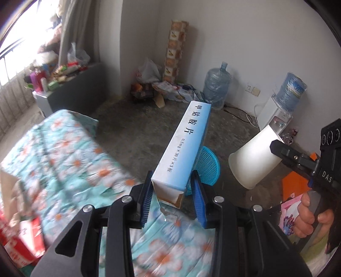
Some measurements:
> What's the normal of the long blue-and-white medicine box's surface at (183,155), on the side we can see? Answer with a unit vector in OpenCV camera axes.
x=-0.11, y=-0.69, z=-0.72
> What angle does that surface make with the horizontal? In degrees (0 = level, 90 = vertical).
16°
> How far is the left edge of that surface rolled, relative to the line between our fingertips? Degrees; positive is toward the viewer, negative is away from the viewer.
-7
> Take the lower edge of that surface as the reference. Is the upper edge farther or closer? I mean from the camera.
Farther
